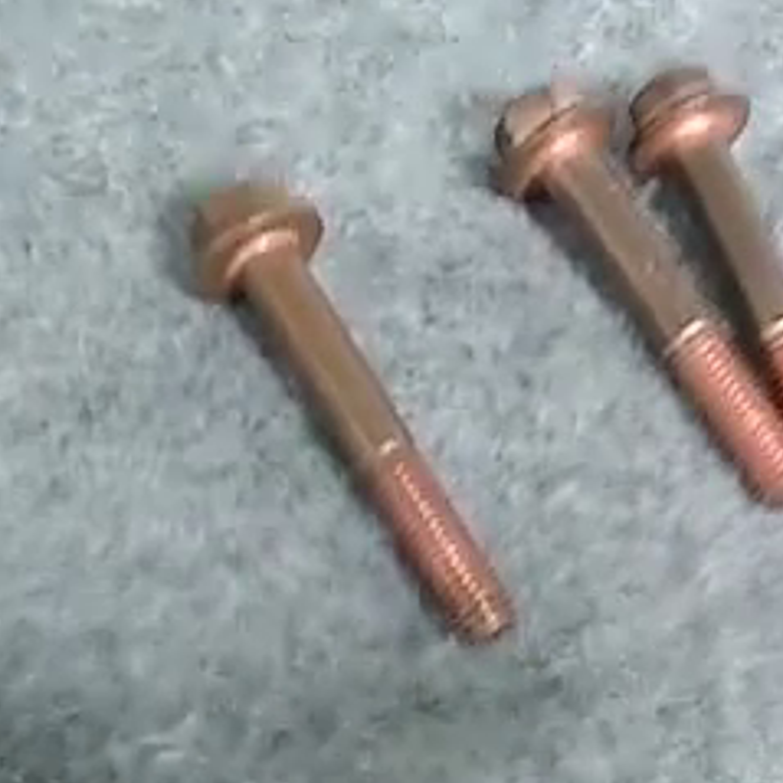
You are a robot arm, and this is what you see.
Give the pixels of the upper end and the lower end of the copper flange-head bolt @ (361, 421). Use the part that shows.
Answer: (219, 191) and (495, 638)
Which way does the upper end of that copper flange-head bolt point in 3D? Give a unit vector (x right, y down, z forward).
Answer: x=-0.50, y=-0.79, z=0.35
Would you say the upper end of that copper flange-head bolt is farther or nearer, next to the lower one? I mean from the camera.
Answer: farther
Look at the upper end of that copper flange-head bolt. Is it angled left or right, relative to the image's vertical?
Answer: left
